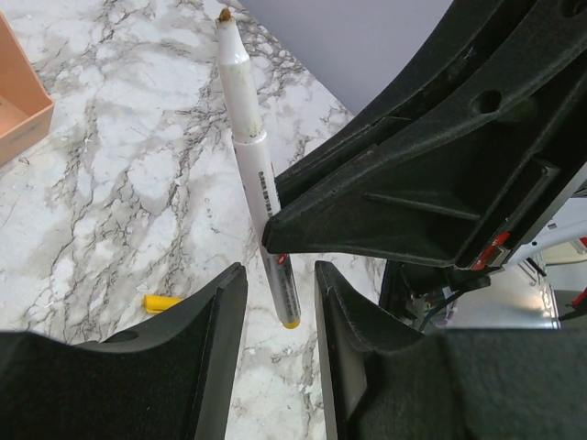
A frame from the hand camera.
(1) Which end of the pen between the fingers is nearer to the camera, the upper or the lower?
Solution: The upper end.
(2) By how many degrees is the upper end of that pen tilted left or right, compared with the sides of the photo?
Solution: Left by 12°.
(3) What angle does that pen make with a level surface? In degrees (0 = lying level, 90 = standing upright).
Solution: 43°.
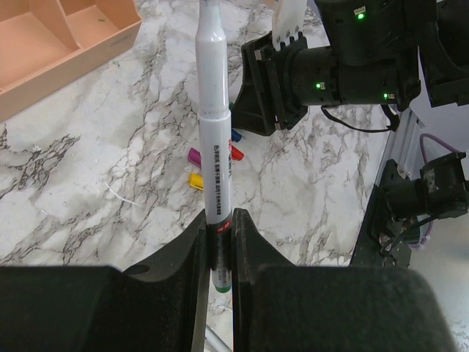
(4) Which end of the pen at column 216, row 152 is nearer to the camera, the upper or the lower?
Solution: The upper end.
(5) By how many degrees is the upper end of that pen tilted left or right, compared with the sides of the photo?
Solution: Left by 2°.
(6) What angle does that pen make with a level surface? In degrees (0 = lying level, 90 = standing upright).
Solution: 45°.
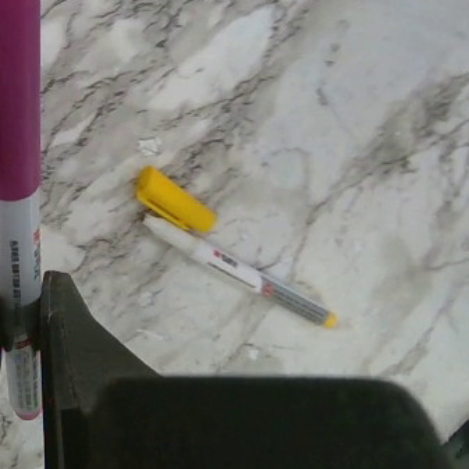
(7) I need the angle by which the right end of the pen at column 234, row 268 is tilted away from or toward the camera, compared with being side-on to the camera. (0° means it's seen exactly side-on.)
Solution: Away from the camera by 42°.
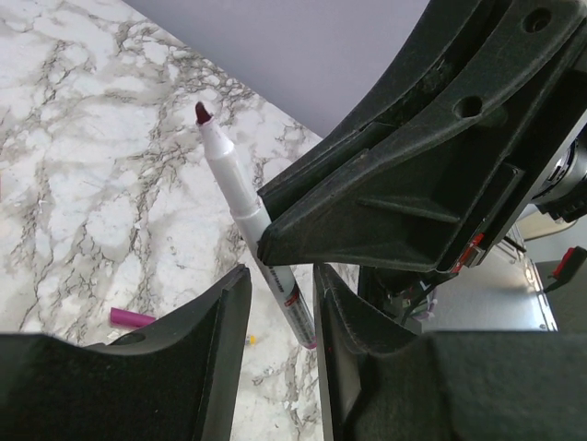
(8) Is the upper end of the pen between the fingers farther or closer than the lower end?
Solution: Closer.
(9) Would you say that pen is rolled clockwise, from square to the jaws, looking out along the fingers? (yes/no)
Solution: No.
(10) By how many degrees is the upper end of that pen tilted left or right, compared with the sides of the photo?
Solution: Left by 25°.
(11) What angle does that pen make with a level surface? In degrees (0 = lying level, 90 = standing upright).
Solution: 43°.
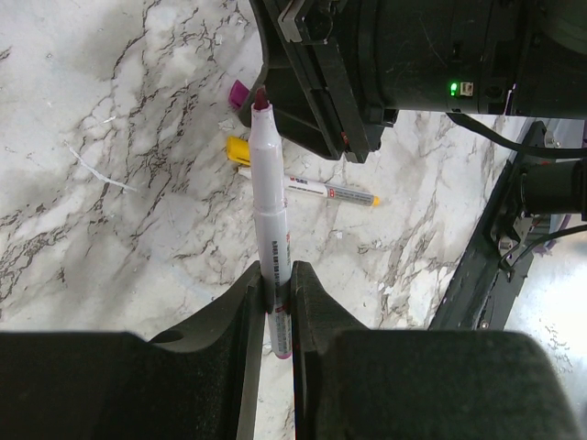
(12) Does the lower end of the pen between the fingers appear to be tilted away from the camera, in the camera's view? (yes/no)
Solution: Yes.
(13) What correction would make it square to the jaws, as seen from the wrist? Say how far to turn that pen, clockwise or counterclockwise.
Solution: Turn it clockwise by 1°.
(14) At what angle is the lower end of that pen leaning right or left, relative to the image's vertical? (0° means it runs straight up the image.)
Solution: Right by 5°.
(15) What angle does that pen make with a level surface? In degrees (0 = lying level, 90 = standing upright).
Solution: 34°.
